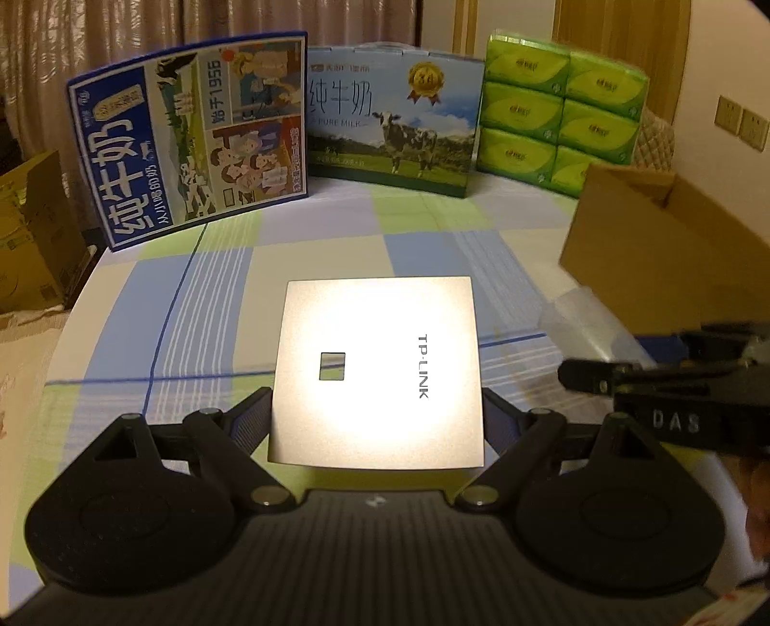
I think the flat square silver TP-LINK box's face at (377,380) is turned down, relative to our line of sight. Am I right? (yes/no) no
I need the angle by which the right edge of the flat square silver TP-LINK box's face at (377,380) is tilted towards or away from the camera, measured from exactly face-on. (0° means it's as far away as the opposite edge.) 5° towards the camera
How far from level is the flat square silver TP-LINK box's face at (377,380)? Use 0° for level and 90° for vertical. 21°
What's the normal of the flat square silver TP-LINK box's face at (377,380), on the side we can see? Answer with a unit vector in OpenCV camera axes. (-0.06, -0.44, -0.90)
